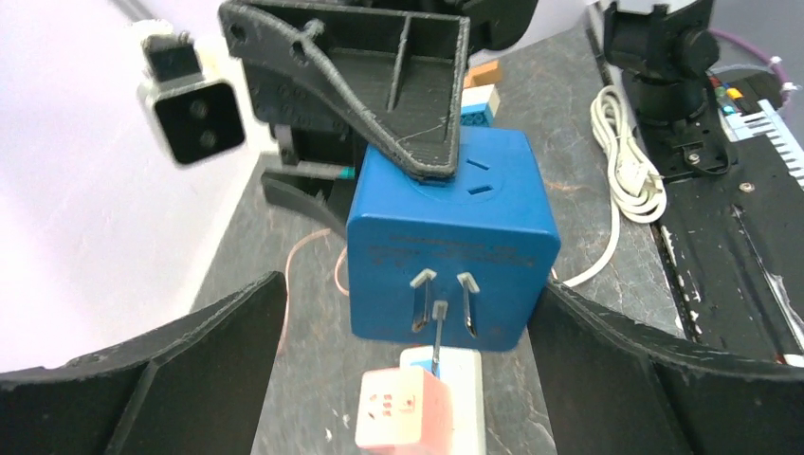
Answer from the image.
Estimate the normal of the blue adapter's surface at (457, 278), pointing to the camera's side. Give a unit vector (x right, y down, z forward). [-0.09, 0.60, -0.79]
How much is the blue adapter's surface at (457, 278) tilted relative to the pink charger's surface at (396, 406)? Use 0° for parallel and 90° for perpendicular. 77 degrees
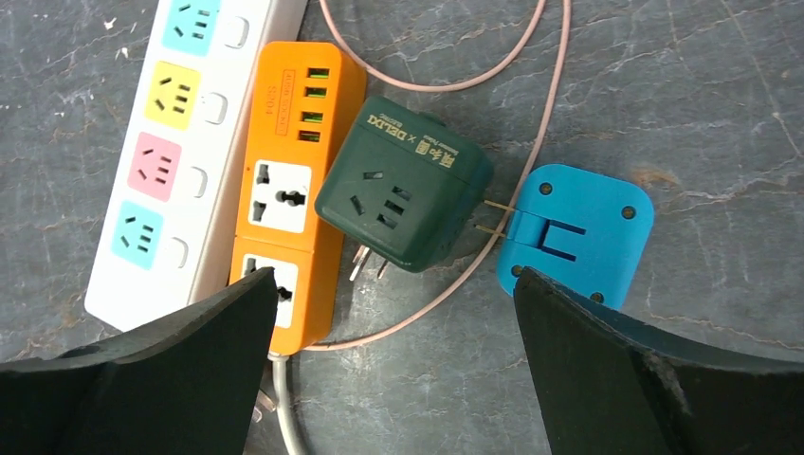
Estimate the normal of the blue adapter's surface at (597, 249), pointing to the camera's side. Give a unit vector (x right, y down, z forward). [-0.31, -0.01, -0.95]
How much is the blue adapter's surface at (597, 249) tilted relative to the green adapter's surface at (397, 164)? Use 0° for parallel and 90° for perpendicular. 3 degrees
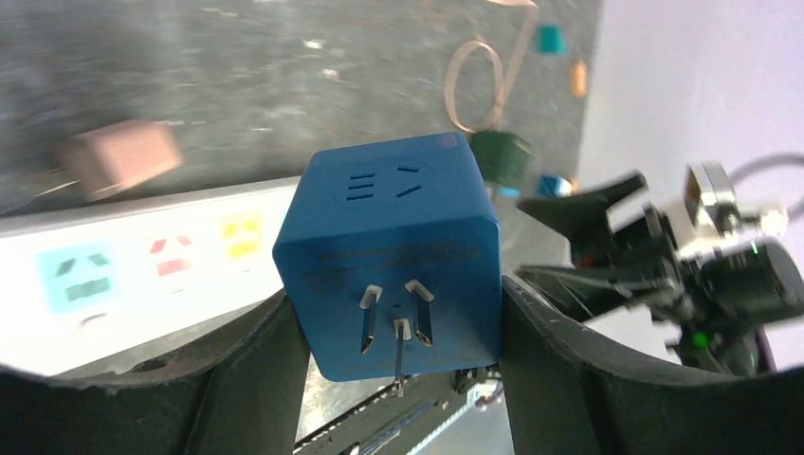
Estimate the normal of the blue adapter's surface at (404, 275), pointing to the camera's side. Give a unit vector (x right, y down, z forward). [0.02, 0.50, -0.86]
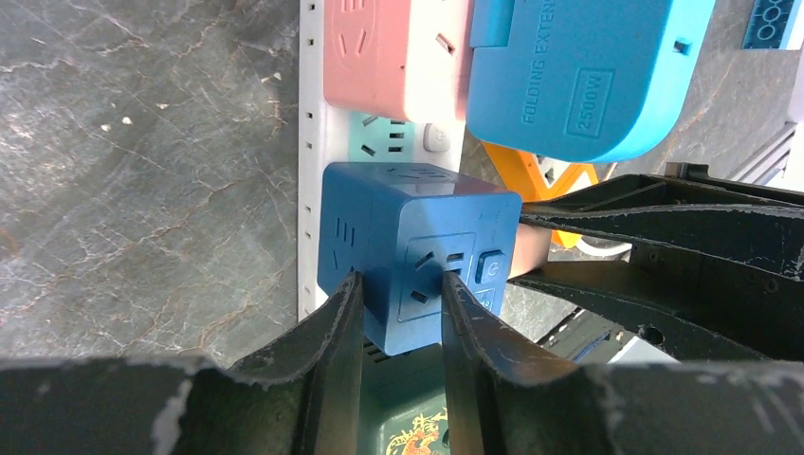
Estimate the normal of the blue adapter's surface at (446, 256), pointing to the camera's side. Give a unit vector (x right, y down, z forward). [0.52, 0.28, -0.81]
